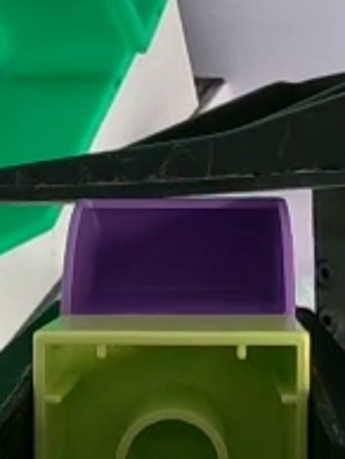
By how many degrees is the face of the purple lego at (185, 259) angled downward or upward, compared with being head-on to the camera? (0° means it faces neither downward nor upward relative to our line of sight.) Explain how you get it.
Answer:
Normal (right, down, forward): [-0.12, -0.24, -0.96]
Result: 12 degrees upward
